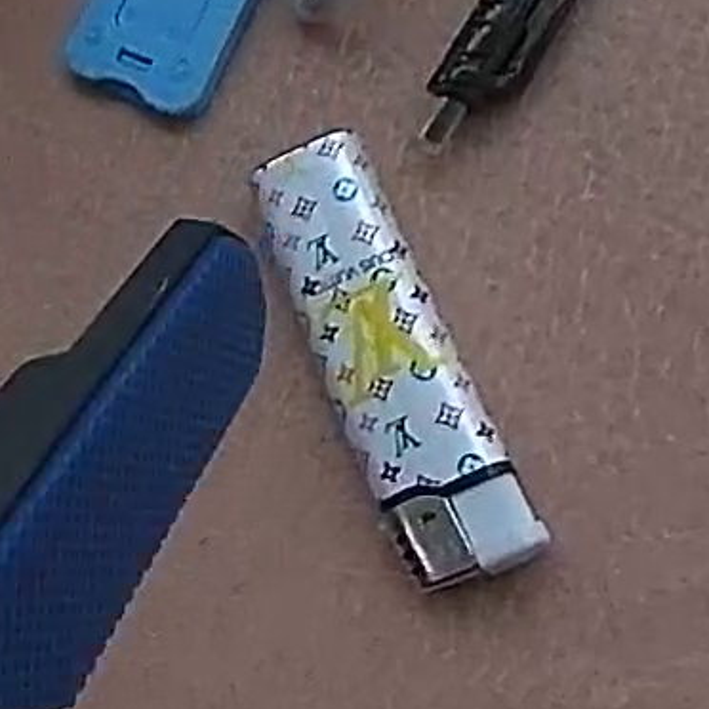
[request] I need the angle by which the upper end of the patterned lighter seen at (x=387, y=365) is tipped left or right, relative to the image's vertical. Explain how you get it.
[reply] Ends: upper (x=294, y=147); lower (x=494, y=577)
Result: 25° left
